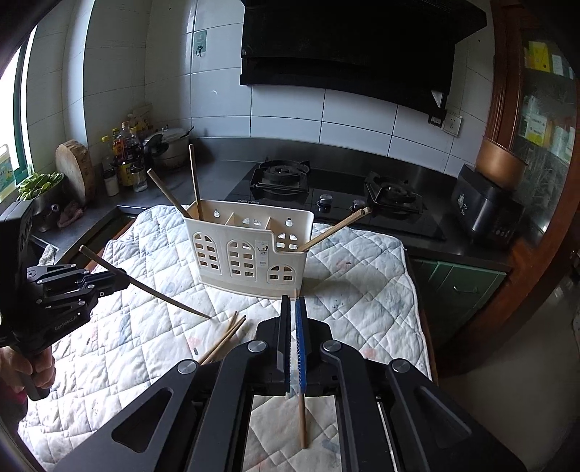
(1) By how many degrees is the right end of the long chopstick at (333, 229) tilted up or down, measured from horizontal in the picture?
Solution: Up by 31 degrees
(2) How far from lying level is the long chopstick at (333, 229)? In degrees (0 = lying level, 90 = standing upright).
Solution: 52 degrees
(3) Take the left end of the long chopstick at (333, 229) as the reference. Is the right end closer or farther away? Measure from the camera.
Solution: Closer
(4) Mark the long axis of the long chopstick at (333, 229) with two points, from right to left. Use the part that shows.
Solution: (369, 207) and (297, 251)
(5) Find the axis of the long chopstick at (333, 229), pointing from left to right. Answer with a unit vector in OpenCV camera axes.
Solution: (0.52, -0.38, -0.77)
